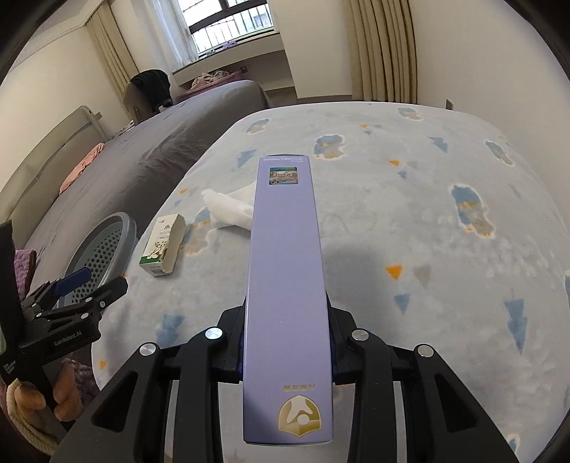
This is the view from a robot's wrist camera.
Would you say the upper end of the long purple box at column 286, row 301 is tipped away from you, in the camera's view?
Yes
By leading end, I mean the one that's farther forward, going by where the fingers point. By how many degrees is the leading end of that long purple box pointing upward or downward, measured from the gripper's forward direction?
Up by 42 degrees
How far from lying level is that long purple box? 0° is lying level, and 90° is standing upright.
4 degrees
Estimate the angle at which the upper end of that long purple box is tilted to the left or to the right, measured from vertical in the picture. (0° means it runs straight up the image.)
Left by 1 degree
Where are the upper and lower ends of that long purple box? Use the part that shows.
column 284, row 154 and column 289, row 445
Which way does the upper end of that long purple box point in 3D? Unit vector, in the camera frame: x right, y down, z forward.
[-0.01, -0.81, 0.59]
